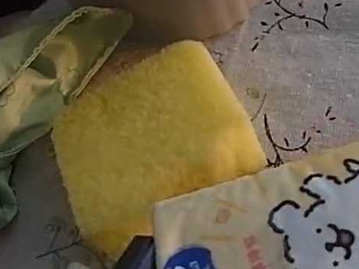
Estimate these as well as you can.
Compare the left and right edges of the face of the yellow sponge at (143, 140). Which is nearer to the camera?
The right edge.
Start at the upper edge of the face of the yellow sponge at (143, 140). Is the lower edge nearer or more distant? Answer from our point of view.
Nearer.
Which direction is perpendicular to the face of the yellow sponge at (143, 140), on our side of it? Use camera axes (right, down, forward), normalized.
(-0.31, -0.53, -0.79)
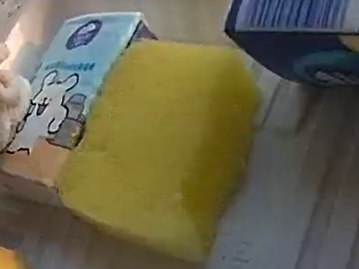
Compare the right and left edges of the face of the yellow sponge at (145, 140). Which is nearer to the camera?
The right edge.
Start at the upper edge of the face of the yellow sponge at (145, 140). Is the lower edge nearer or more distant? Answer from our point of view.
Nearer.
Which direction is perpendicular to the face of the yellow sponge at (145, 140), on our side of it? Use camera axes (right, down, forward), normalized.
(-0.49, -0.47, -0.74)
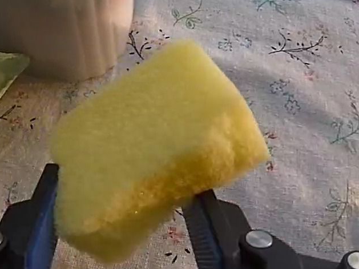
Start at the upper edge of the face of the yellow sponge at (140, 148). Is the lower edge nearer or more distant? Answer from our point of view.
Nearer.
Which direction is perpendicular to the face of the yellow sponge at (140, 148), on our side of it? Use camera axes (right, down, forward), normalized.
(-0.25, -0.46, -0.85)
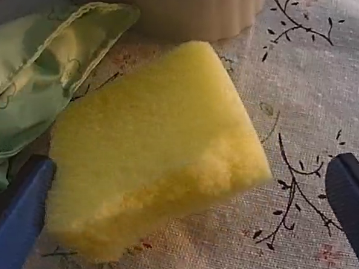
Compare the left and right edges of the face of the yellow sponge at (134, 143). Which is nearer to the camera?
The right edge.
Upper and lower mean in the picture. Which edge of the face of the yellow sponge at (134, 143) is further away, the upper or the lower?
The upper edge.
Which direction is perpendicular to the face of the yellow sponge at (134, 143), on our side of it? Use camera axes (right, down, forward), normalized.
(-0.33, -0.58, -0.74)
